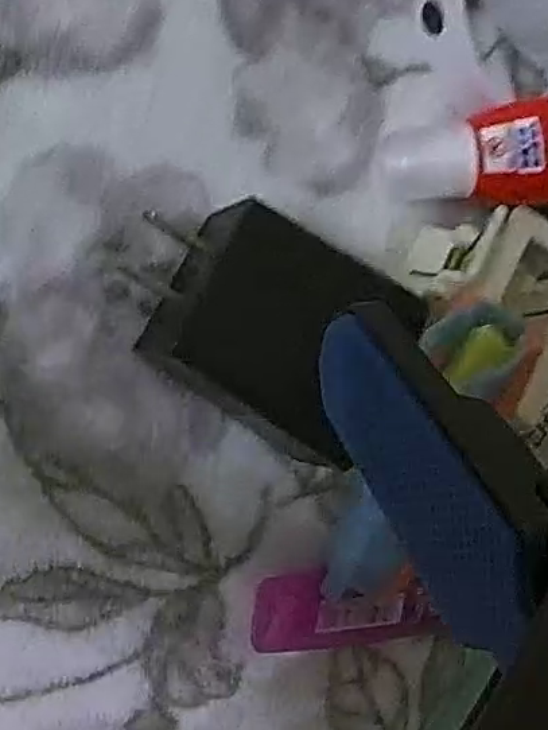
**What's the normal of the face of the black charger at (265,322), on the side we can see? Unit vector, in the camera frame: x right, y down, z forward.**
(0.41, 0.04, -0.91)

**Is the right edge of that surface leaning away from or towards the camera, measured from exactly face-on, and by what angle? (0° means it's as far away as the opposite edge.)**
away from the camera by 23°

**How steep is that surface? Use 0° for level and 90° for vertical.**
6°

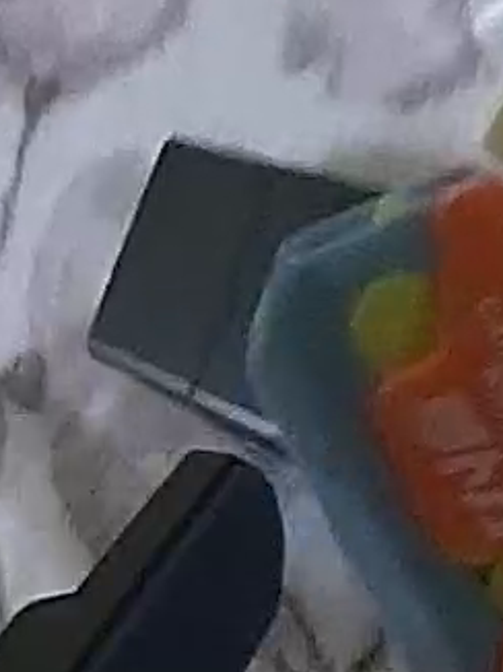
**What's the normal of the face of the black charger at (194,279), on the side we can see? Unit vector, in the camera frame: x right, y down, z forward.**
(-0.58, -0.22, -0.78)

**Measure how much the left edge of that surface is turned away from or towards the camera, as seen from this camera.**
away from the camera by 40°

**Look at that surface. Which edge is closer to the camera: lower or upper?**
the lower edge

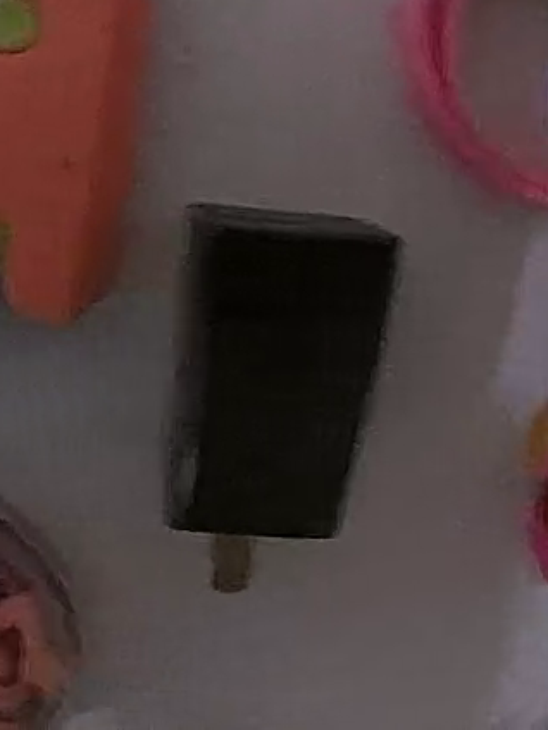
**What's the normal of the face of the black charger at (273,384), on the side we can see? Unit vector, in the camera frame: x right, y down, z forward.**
(0.09, 0.23, -0.97)

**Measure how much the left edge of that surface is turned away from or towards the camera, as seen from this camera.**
towards the camera by 5°

